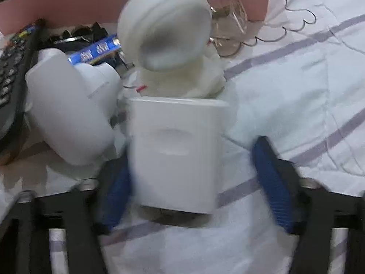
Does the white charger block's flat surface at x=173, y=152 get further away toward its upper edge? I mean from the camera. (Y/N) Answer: N
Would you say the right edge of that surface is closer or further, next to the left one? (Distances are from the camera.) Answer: closer
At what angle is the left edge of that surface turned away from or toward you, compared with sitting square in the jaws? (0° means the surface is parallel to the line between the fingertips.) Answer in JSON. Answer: {"direction": "away", "degrees": 6}
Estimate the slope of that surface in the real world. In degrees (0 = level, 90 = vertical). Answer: 28°
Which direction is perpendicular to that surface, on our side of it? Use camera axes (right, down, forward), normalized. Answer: [-0.17, 0.20, -0.97]
